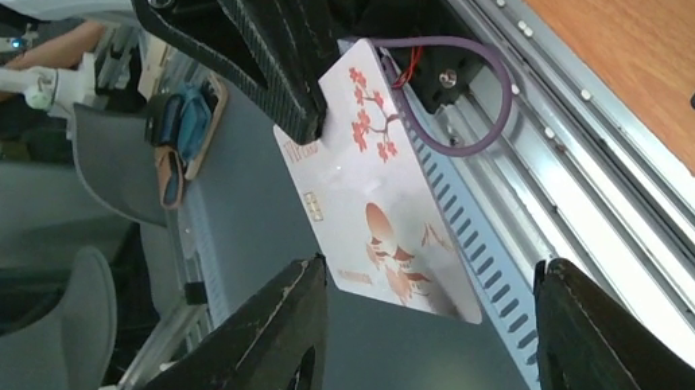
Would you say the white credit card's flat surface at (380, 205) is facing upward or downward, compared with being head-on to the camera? down
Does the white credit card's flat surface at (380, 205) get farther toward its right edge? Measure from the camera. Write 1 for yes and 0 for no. 0
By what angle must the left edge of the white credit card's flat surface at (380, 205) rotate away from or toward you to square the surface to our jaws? turn it toward me by 52°
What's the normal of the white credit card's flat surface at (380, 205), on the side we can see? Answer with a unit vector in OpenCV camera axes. (-0.86, 0.39, -0.33)
